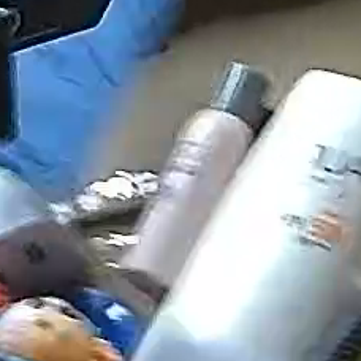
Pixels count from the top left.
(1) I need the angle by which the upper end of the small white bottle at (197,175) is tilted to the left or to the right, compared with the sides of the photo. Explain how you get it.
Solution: Ends: upper (253,67); lower (140,283)
Result: Right by 28 degrees
